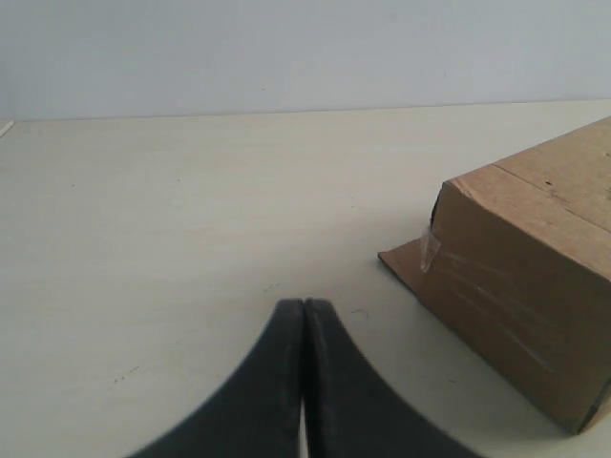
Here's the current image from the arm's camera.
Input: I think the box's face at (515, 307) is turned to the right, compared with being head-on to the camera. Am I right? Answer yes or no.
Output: No.
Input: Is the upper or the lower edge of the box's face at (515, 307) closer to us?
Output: The upper edge.
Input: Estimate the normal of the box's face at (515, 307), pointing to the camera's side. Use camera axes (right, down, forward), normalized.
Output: [-0.86, 0.26, -0.43]
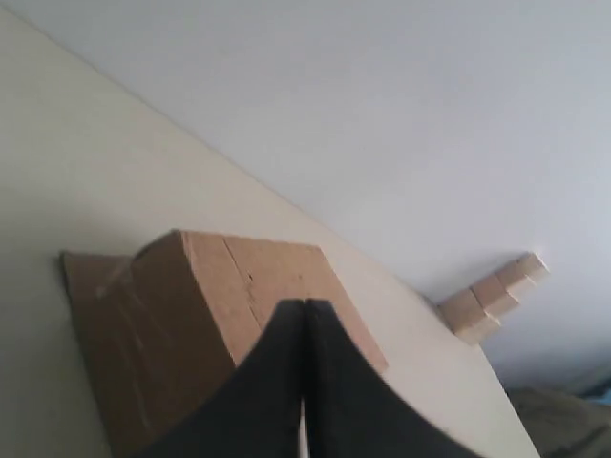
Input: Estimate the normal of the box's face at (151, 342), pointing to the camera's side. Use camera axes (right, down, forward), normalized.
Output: [-0.47, -0.17, -0.86]
